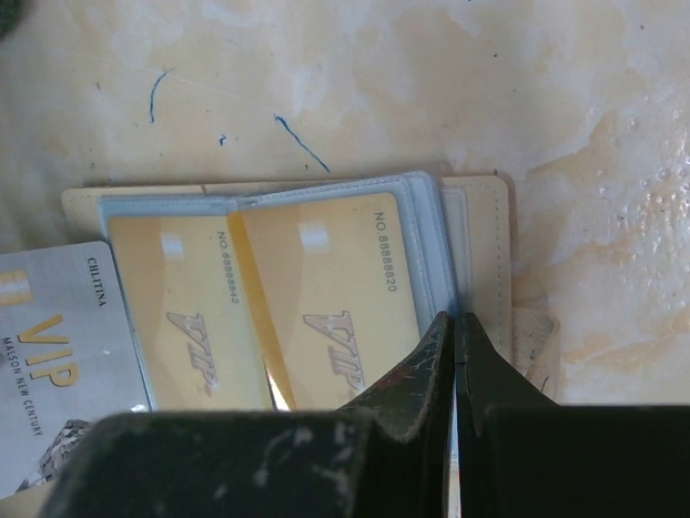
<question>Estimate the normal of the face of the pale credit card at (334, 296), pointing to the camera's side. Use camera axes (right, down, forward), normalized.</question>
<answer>x=-0.39, y=0.28, z=-0.88</answer>
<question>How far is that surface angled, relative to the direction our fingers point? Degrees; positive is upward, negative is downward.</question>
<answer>34</answer>
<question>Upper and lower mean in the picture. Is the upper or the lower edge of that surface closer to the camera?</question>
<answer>The upper edge.</answer>
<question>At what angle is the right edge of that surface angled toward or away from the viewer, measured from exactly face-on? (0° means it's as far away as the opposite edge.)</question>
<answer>26° toward the viewer.</answer>
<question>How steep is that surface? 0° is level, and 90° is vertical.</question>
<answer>3°.</answer>
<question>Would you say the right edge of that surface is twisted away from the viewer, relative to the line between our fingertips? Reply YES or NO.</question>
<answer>NO</answer>
